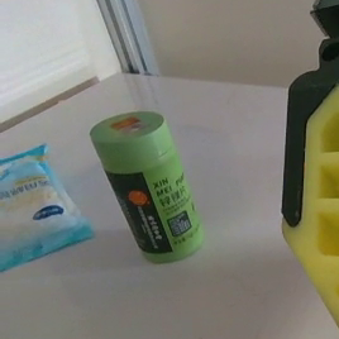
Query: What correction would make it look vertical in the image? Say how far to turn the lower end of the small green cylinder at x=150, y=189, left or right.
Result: Turn it left by 21 deg
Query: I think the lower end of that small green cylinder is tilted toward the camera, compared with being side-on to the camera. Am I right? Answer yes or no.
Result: No
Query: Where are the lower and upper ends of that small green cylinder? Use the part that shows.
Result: x=177, y=261 and x=121, y=114
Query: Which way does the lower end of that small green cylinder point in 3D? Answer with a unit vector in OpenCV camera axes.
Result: x=0.26, y=0.87, z=0.42
